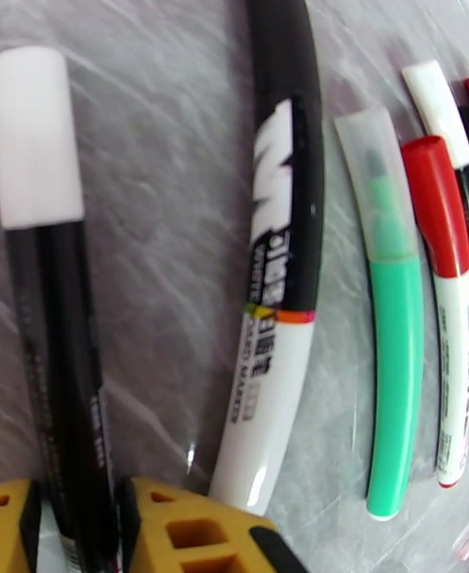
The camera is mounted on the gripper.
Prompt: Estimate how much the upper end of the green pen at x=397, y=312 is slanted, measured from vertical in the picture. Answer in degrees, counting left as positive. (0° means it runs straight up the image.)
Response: 2

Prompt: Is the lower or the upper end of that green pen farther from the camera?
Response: The lower end.

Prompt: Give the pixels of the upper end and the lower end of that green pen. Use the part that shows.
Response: x=359, y=106 and x=374, y=520

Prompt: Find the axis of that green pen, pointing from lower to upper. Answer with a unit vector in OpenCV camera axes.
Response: x=-0.22, y=-0.94, z=-0.28

